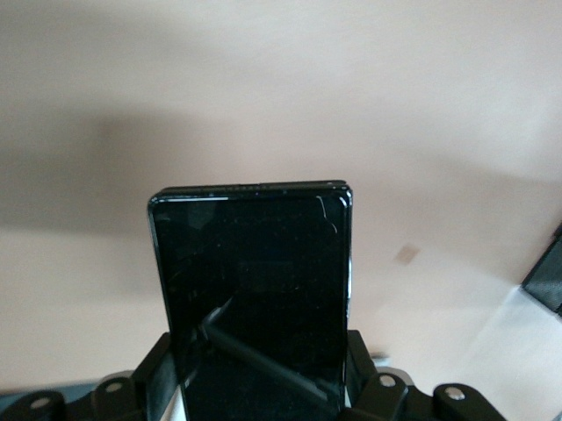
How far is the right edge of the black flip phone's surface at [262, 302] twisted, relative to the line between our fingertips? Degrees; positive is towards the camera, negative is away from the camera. -1
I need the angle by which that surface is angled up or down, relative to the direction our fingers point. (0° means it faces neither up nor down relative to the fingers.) down by 13°
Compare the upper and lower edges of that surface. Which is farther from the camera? lower
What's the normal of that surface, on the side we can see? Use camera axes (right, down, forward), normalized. [0.01, 0.30, -0.95]
